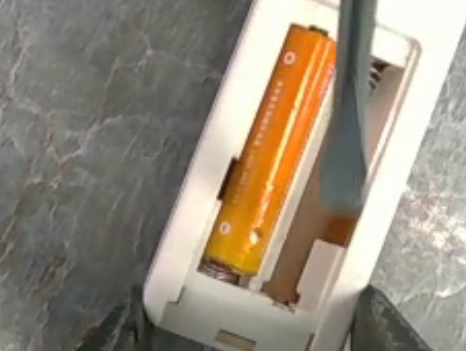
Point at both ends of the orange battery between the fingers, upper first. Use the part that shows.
(320, 29) and (226, 272)
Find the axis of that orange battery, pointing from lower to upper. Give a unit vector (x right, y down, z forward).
[0.36, -0.93, 0.00]
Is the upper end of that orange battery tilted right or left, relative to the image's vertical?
right
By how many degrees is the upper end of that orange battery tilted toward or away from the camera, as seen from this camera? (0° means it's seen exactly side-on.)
away by 3°
